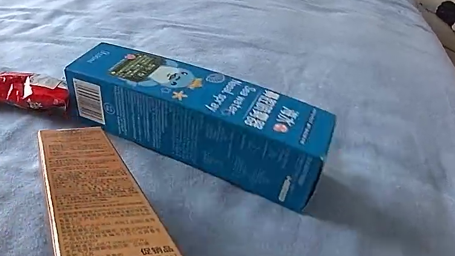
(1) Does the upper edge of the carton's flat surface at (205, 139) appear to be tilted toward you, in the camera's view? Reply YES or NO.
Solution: YES
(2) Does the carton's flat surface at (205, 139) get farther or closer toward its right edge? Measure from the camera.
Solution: closer
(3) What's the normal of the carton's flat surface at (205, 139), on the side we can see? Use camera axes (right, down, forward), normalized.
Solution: [-0.38, 0.47, -0.80]
